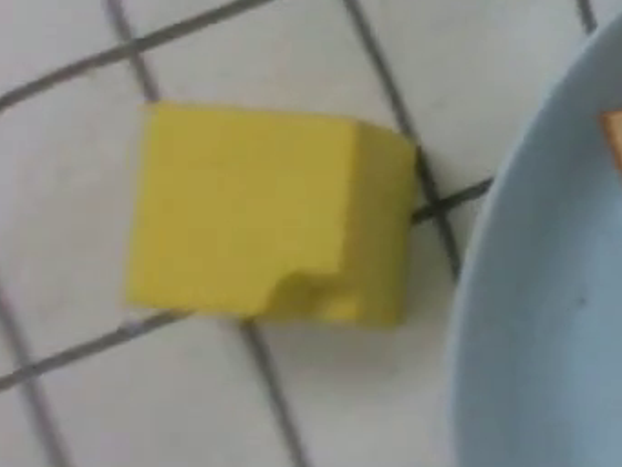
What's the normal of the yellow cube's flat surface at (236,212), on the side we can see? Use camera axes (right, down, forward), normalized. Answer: [-0.32, -0.04, -0.95]
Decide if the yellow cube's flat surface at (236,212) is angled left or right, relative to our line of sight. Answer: left
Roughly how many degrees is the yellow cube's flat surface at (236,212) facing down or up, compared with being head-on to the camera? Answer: 4° up
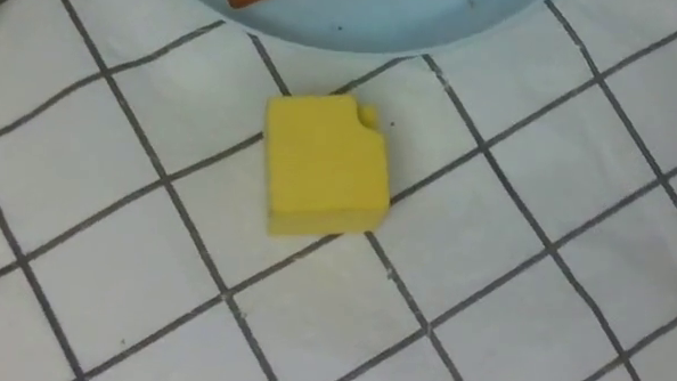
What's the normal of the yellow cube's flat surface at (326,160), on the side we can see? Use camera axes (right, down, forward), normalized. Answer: [0.09, -0.23, -0.97]
